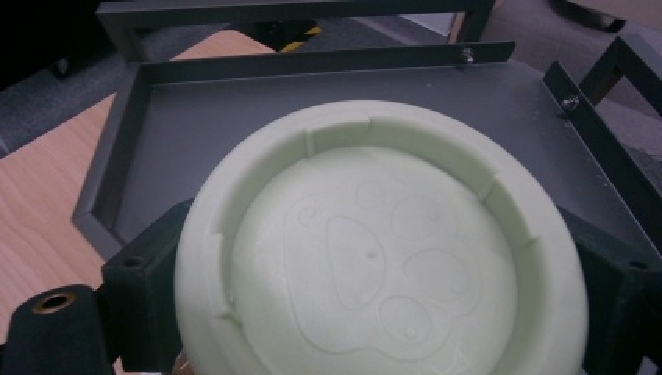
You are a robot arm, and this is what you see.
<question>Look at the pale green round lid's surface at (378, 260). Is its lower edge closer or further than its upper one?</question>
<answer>Closer</answer>
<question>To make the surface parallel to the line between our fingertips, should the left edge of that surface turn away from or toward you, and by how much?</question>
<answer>Turn it away from me by 1°</answer>
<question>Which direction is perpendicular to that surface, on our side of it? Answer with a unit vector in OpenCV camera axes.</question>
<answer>x=0.03, y=-0.51, z=-0.86</answer>
